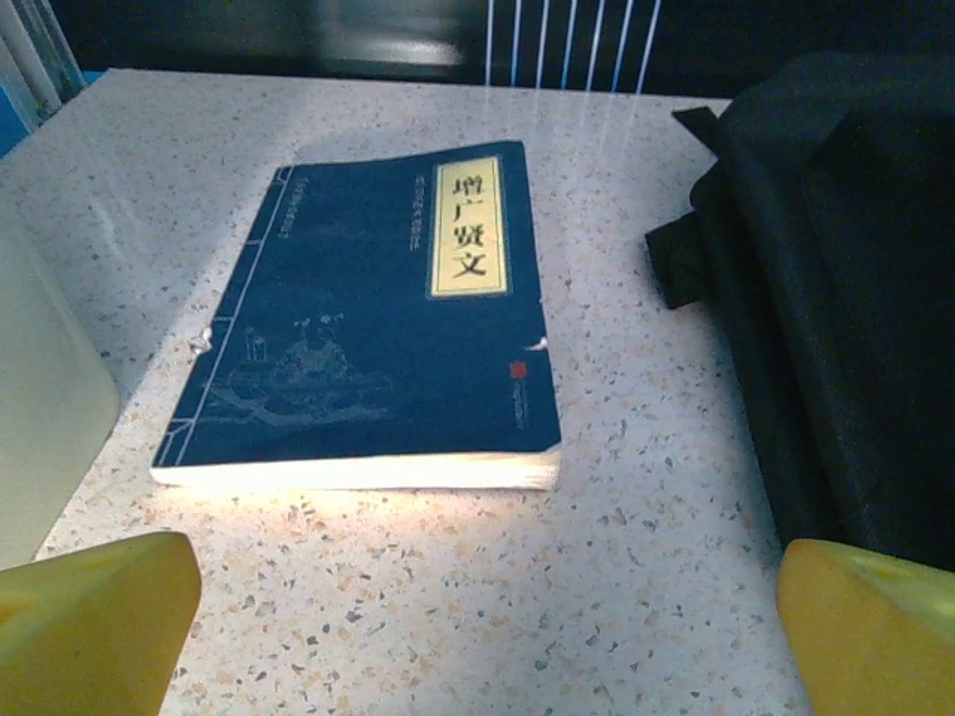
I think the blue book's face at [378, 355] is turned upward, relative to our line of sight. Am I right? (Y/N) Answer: Y
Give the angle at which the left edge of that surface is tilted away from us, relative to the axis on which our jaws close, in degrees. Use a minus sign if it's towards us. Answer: 2
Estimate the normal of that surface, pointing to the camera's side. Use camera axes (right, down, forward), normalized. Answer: (-0.05, -0.66, -0.75)
